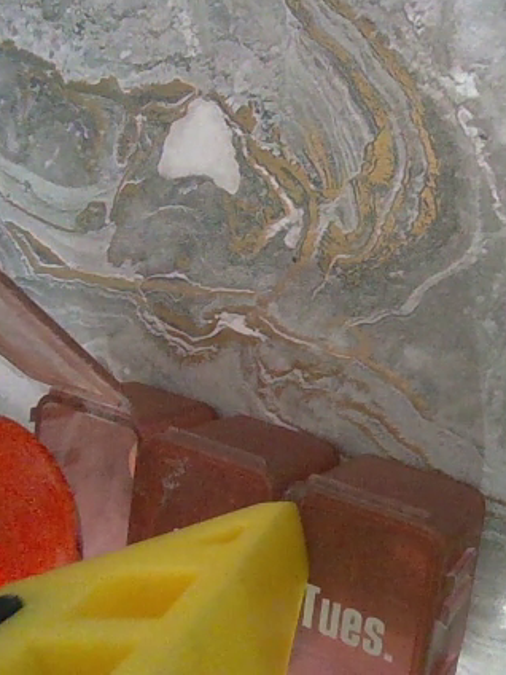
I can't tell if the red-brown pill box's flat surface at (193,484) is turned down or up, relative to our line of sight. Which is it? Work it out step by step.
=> Normal (right, down, forward): x=-0.56, y=0.11, z=-0.82
Result: Down
